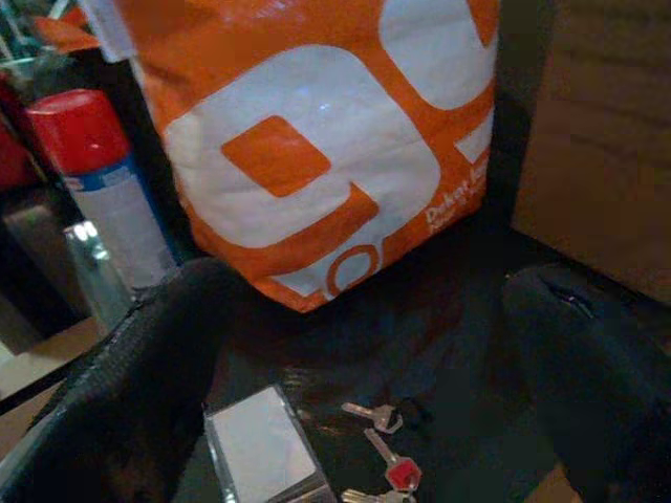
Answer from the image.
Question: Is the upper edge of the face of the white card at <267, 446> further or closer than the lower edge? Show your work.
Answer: Normal (right, down, forward): x=-0.19, y=-0.79, z=-0.58
Result: further

